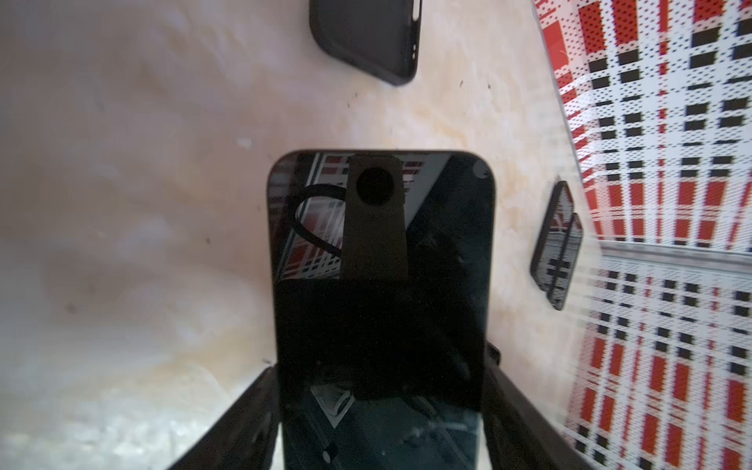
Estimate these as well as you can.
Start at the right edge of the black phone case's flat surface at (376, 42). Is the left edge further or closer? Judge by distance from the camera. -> closer
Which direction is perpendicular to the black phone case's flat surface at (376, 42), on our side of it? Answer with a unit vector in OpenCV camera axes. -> (0.64, 0.10, -0.76)
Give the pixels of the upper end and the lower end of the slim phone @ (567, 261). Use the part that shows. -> (580, 214) and (553, 308)
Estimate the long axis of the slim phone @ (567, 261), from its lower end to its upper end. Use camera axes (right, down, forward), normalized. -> (0.48, -0.84, 0.27)
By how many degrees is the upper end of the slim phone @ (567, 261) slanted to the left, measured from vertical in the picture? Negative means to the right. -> -16
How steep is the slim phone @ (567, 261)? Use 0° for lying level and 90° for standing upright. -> 0 degrees
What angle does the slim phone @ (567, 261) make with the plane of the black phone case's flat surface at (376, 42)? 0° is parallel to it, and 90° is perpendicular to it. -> 1 degree
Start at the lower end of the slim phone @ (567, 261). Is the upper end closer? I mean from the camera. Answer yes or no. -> no
